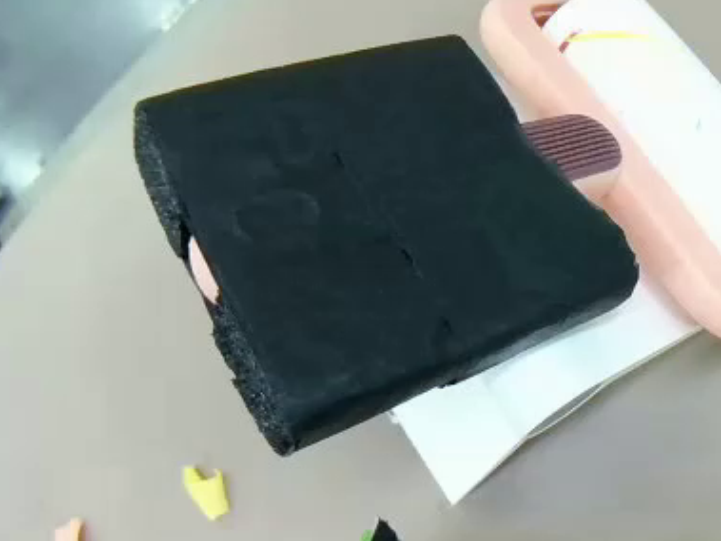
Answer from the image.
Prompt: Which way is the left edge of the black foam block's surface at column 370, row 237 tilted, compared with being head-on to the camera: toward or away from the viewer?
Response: Toward

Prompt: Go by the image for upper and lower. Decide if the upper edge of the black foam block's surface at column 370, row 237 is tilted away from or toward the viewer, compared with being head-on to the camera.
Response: Away

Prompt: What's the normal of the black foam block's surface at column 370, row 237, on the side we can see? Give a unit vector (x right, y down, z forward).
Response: [0.14, -0.51, -0.85]

